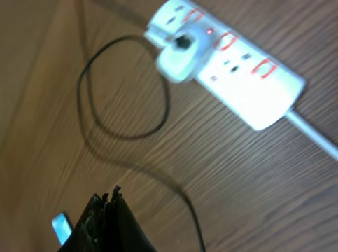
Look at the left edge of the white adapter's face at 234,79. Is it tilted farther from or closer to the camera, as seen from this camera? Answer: farther
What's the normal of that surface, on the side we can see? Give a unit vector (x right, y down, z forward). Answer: [-0.47, 0.15, -0.87]
